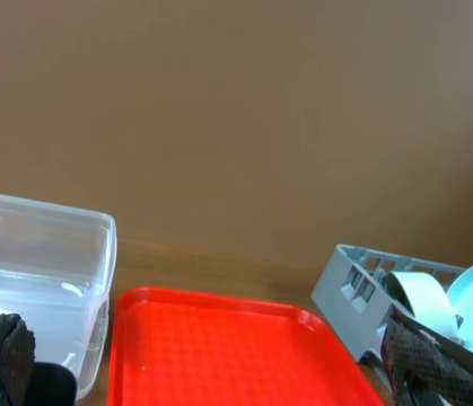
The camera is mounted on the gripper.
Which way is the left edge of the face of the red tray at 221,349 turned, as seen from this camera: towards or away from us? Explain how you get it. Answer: Normal (right, down, forward): [0.29, -0.91, -0.29]
Result: towards
